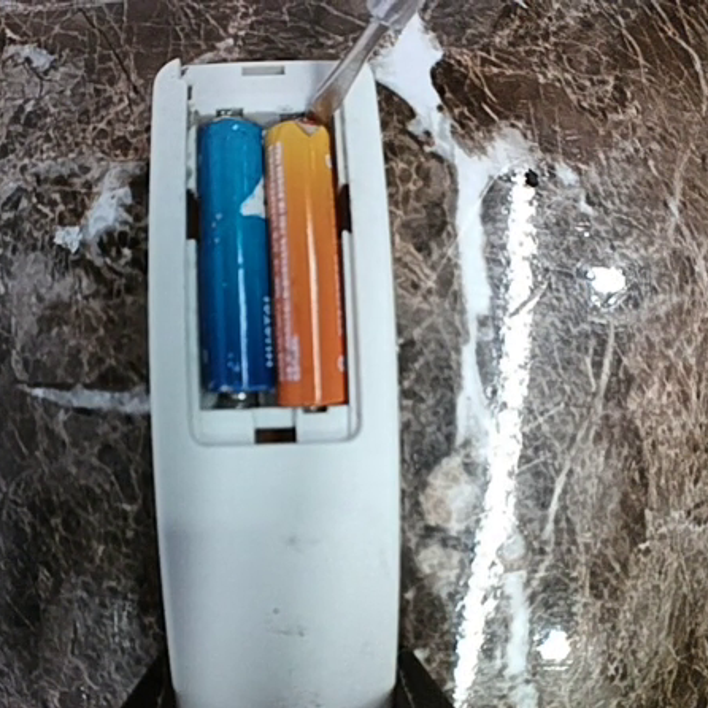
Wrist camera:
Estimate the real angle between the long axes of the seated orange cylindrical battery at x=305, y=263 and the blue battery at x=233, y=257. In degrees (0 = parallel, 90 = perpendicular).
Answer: 0 degrees
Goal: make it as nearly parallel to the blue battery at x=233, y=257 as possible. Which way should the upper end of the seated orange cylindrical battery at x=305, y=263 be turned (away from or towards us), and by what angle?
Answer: 0 degrees
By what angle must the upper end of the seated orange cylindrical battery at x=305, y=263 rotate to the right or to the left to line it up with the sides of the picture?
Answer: Turn it right by 3 degrees
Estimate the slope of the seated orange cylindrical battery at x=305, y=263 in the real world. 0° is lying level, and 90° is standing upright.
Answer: 0 degrees
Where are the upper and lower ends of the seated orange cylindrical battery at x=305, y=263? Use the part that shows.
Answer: x=296, y=120 and x=313, y=407
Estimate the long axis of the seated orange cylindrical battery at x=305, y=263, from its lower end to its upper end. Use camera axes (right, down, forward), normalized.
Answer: [-0.05, -1.00, 0.04]
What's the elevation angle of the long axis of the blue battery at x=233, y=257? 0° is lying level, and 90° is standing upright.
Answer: 0 degrees
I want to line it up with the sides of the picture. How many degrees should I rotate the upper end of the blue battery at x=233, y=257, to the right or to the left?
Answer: Turn it right by 2 degrees
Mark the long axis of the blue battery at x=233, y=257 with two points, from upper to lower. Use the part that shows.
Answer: x=229, y=117 and x=238, y=397
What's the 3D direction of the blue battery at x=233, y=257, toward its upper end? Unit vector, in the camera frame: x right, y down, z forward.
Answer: [-0.05, -1.00, 0.05]
